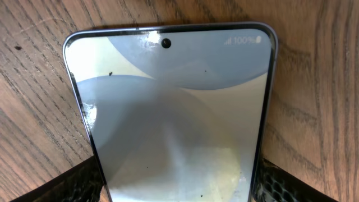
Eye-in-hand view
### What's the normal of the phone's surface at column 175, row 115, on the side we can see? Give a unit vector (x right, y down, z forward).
x=-0.03, y=0.41, z=-0.91

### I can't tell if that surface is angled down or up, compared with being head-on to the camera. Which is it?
Down.

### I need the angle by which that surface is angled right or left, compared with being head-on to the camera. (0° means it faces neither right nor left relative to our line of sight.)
Left by 4°.

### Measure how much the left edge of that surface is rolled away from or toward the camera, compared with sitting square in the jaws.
Away from the camera by 2°.

